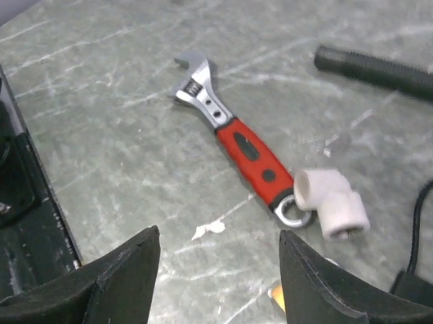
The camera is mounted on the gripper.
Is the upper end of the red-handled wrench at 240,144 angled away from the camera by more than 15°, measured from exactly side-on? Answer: Yes
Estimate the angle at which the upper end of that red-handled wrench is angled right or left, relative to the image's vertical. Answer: 39° left
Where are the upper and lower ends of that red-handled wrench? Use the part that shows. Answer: 172,60 and 305,225
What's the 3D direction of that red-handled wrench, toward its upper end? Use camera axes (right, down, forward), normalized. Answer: [-0.49, -0.67, 0.56]
